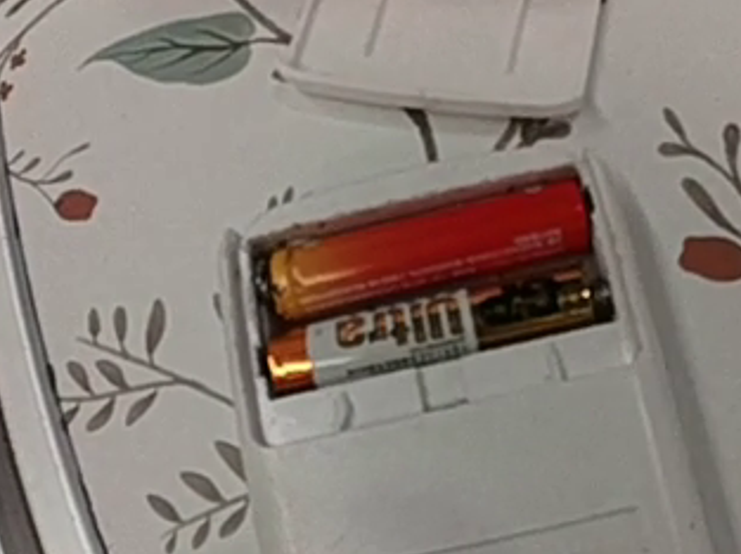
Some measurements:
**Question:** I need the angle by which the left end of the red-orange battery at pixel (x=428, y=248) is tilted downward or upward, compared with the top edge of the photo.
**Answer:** down by 14°

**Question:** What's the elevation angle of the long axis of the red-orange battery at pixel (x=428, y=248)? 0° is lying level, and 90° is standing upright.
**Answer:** 1°

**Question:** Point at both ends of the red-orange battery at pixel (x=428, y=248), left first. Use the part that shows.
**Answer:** (x=270, y=290) and (x=587, y=210)

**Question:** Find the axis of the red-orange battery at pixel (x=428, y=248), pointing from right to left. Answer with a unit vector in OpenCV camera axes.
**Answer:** (-0.96, 0.24, 0.16)

